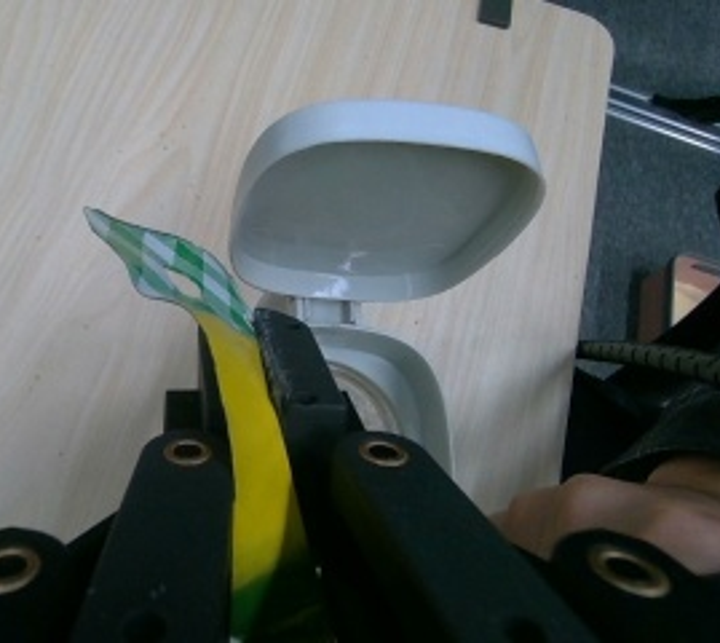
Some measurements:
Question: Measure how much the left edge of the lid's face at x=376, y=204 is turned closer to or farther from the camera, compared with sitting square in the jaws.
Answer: 1° farther

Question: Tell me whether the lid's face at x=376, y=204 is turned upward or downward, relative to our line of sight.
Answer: down

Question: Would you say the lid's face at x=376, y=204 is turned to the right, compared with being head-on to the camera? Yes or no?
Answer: yes

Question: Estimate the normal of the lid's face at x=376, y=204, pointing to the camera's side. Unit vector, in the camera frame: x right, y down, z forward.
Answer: x=0.08, y=0.93, z=-0.37

